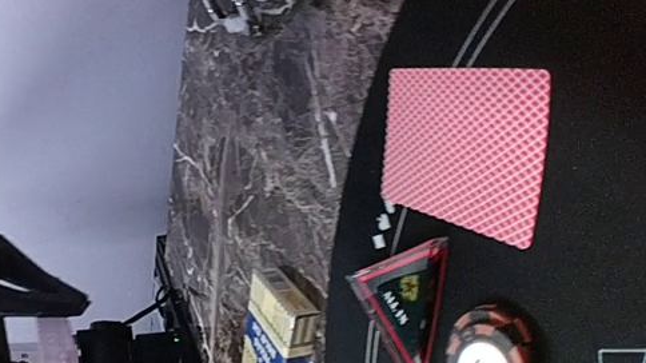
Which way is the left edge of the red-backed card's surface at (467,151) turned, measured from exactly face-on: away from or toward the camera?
away
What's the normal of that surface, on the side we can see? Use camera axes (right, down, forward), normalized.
[-0.84, 0.03, -0.54]
